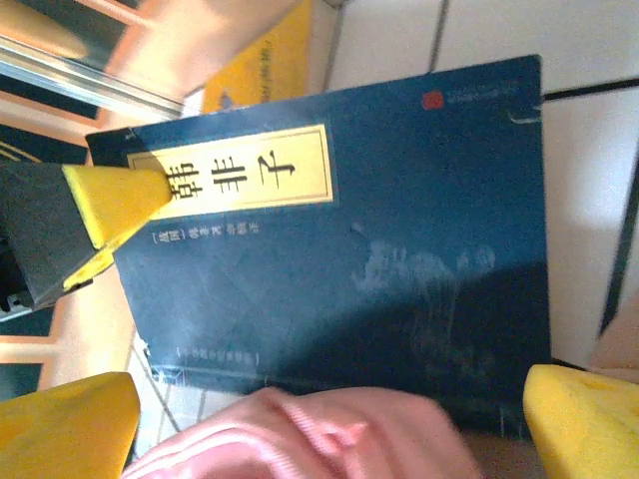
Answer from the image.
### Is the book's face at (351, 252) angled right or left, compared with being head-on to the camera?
Left

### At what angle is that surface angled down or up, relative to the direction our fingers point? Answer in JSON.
{"direction": "up", "degrees": 14}

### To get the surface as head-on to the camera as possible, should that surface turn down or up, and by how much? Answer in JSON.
{"turn": "up", "degrees": 14}

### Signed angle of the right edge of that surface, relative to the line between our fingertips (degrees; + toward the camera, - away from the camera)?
21

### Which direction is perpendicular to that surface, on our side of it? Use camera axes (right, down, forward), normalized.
(-0.36, 0.20, -0.91)

